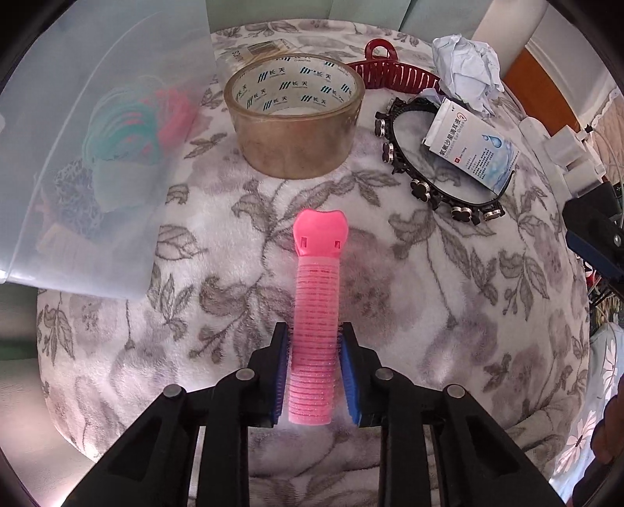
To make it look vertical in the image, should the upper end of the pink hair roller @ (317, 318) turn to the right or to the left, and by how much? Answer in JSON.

{"turn": "left", "degrees": 4}

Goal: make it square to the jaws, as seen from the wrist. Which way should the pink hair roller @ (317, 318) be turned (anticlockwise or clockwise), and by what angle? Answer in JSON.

{"turn": "anticlockwise", "degrees": 4}

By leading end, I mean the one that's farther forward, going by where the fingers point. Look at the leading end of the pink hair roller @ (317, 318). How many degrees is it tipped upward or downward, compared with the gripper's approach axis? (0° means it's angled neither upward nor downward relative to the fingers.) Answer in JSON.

{"direction": "up", "degrees": 66}

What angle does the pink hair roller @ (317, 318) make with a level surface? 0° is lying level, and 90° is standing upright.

5°

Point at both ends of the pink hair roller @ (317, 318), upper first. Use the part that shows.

(323, 210) and (309, 425)

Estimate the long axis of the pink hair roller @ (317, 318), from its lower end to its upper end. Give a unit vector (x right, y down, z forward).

(0.06, -0.98, 0.21)

